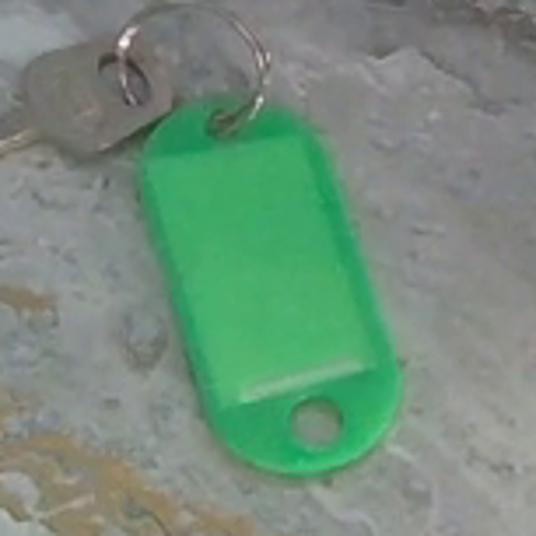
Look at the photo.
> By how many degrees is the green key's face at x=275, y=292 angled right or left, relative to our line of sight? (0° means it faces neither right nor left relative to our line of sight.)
right by 6°
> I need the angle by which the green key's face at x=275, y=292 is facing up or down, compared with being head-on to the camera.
up by 16°
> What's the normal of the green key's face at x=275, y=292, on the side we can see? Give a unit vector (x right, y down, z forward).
[0.10, -0.30, -0.95]
